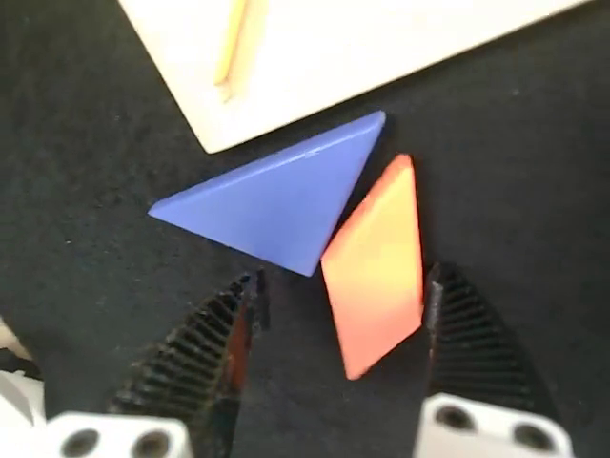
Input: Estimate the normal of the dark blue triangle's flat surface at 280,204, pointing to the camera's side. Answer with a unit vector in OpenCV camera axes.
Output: [-0.16, 0.48, -0.86]
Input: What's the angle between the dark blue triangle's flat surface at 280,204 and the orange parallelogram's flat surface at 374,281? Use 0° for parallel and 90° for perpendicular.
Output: 4 deg
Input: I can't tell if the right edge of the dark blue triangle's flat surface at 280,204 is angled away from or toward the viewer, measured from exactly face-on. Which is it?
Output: toward
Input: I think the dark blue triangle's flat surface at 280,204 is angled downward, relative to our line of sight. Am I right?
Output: yes
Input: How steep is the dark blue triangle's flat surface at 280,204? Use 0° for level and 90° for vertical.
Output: 2 deg
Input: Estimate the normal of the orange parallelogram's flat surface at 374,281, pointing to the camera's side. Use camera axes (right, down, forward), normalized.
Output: [-0.09, 0.50, -0.86]
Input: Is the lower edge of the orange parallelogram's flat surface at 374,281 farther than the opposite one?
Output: yes
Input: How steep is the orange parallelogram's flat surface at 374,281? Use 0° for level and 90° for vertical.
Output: 4 deg
